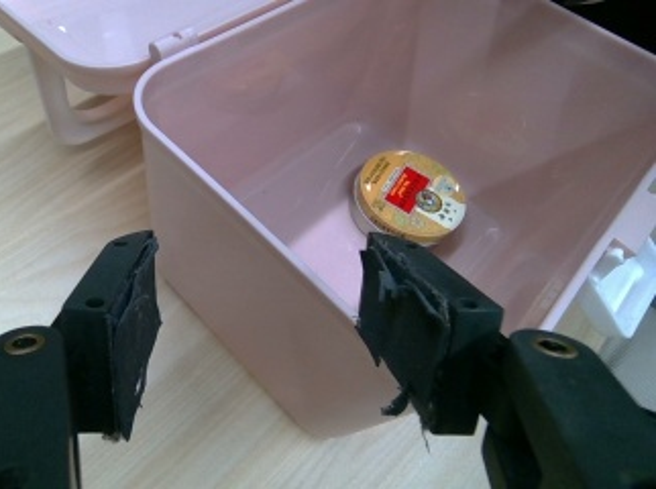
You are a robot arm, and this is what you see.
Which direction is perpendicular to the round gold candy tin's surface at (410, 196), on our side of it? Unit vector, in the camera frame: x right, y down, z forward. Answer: x=0.27, y=-0.50, z=-0.82
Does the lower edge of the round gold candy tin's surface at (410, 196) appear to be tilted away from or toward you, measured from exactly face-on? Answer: toward me
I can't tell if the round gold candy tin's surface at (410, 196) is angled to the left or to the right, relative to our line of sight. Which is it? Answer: to the right
